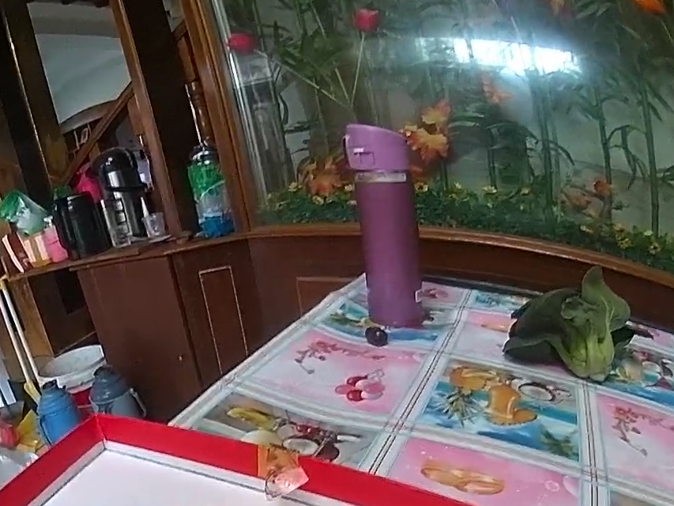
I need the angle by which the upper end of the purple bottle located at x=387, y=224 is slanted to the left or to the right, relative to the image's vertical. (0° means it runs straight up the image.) 5 degrees to the left.
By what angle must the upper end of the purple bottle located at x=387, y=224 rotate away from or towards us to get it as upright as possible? Turn it 1 degree away from us.
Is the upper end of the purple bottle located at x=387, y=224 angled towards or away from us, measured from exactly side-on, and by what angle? 9 degrees towards us.
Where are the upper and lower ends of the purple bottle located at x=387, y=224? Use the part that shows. x=374, y=123 and x=394, y=327
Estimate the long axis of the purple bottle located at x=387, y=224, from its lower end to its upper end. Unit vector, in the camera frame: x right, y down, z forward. (-0.08, -0.98, -0.21)
